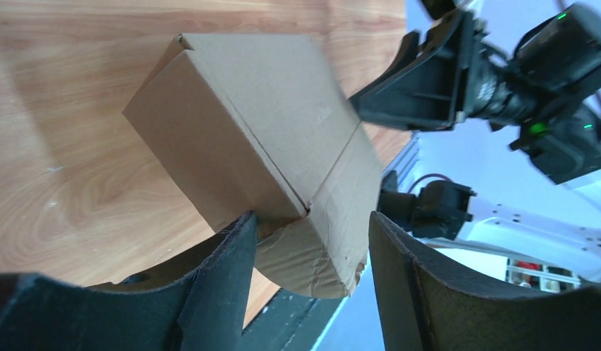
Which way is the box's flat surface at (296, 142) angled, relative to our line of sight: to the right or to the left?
Right
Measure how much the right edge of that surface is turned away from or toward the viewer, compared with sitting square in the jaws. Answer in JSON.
{"direction": "away", "degrees": 52}
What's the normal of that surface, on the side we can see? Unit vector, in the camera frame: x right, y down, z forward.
[0.78, -0.40, -0.48]
